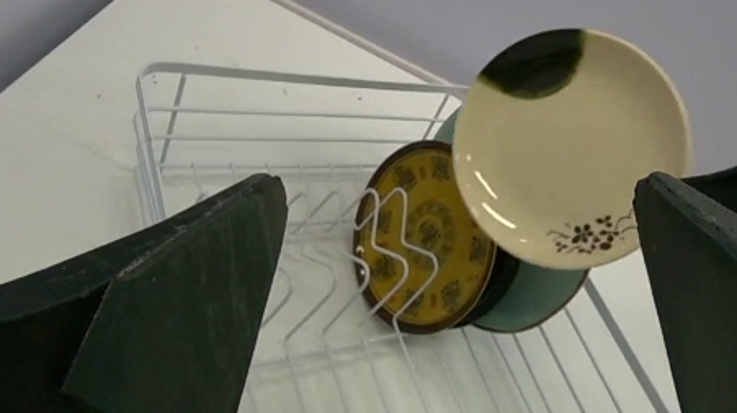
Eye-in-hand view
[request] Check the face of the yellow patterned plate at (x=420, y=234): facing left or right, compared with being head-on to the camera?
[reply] left
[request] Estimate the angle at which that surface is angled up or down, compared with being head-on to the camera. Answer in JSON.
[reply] {"direction": "up", "degrees": 5}
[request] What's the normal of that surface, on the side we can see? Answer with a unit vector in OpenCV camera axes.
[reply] (-0.69, -0.10, -0.72)
